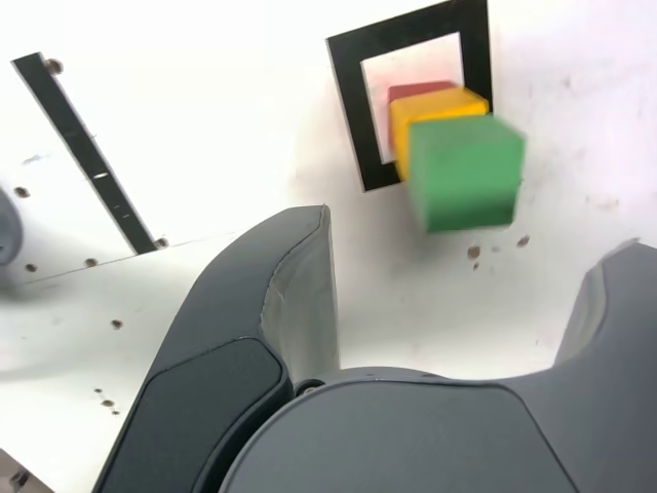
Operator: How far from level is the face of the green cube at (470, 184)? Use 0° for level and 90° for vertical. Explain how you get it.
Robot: Normal (right, down, forward): (-0.01, 0.51, -0.86)
Up: (0.03, 0.53, -0.85)
Result: 3°
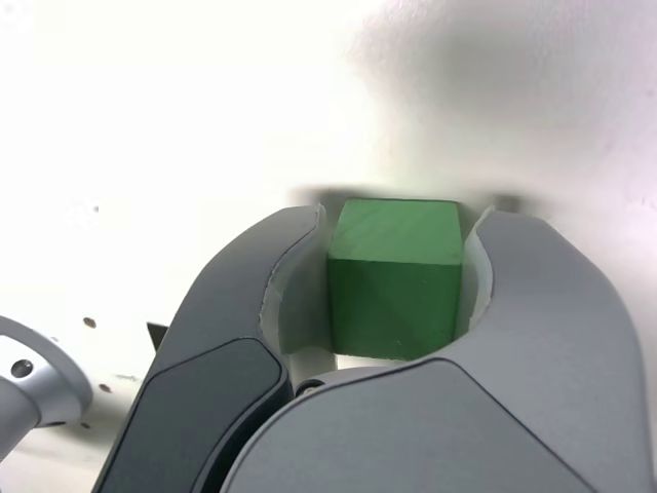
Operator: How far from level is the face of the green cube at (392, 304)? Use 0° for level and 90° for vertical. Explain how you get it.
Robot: Normal (right, down, forward): (-0.19, 0.42, -0.89)
Up: (-0.22, 0.54, -0.81)
Result: 8°
